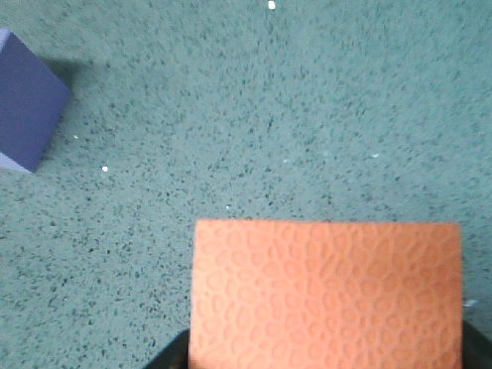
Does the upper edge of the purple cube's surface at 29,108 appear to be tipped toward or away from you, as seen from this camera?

Toward.

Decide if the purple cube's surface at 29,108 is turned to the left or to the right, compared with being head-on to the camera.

Right.

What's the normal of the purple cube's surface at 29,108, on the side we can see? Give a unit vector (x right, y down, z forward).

x=0.95, y=0.19, z=-0.26

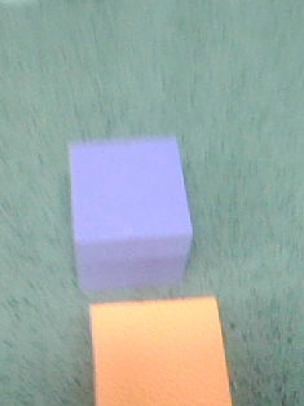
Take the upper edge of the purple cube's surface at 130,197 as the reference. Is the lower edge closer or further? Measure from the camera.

Closer.

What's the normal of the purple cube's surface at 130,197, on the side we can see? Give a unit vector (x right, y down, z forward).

x=0.05, y=-0.51, z=-0.86

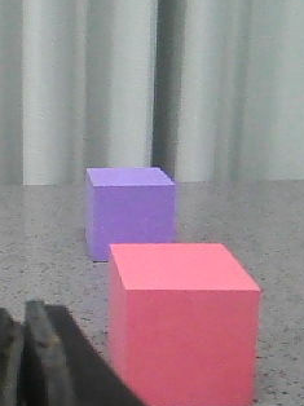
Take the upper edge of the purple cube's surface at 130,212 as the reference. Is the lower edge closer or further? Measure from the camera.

Further.

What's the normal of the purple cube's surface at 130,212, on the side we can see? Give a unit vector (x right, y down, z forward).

x=0.20, y=0.29, z=-0.94

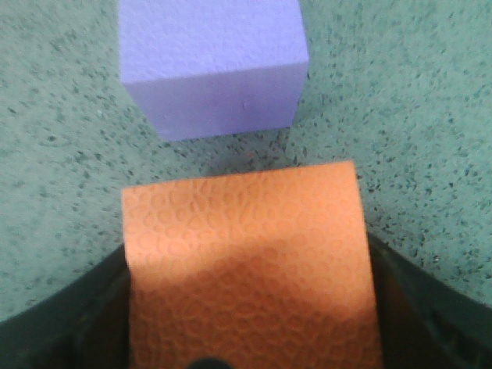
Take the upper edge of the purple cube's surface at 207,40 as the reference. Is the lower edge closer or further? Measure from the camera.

Closer.

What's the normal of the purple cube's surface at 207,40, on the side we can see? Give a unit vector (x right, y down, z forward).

x=-0.03, y=-0.23, z=-0.97

